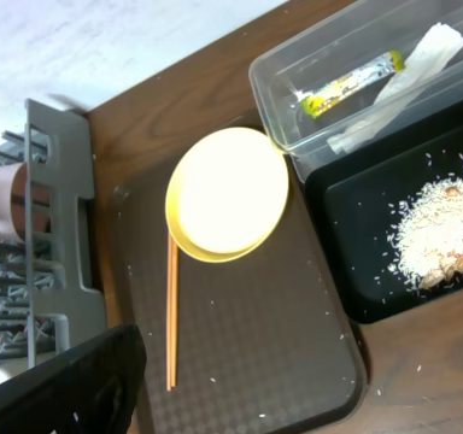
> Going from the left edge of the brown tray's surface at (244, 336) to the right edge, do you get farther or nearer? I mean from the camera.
nearer
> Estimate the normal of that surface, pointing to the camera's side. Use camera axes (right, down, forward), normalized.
x=-0.53, y=-0.24, z=-0.81
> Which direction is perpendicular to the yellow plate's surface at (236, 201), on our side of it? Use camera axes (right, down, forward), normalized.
x=-0.53, y=-0.22, z=-0.82
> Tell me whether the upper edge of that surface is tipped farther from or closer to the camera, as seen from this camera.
farther
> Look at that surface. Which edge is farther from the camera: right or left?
left
